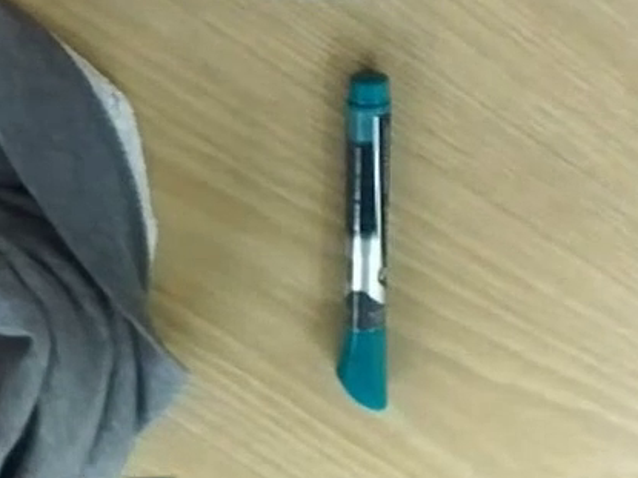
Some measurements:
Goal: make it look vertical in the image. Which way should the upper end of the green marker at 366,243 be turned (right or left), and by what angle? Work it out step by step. Ends: upper 369,68; lower 363,410
Result: Turn it left by 1 degree.
